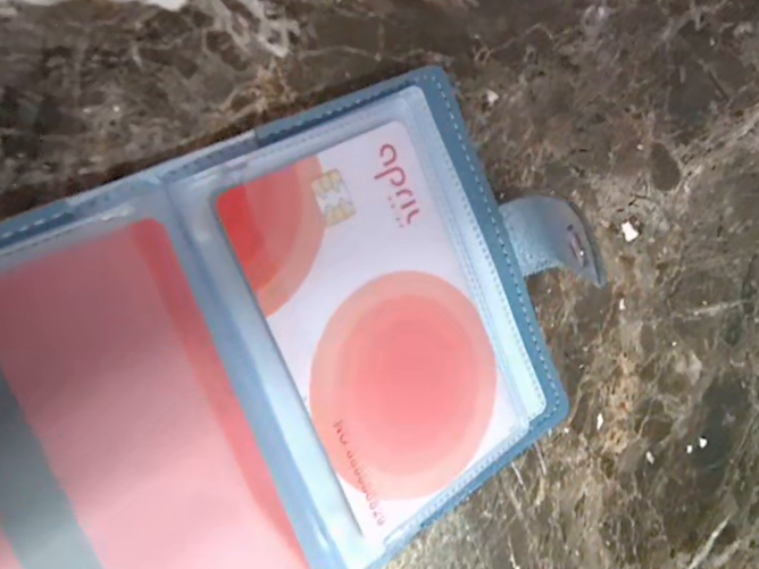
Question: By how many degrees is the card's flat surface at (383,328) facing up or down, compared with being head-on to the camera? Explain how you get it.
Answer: Normal (right, down, forward): [0.49, -0.06, -0.87]
Result: 1° up

